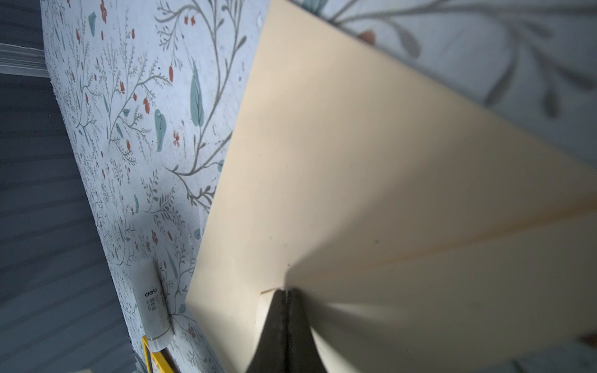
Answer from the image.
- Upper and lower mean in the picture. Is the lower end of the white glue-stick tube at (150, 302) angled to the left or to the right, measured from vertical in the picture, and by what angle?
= 13 degrees right
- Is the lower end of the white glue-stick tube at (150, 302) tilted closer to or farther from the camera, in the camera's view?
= farther
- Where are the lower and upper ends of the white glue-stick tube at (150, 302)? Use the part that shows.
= (161, 349) and (140, 259)
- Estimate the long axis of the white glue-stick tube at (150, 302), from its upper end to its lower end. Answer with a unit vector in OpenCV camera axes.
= x=0.16, y=0.98, z=0.13
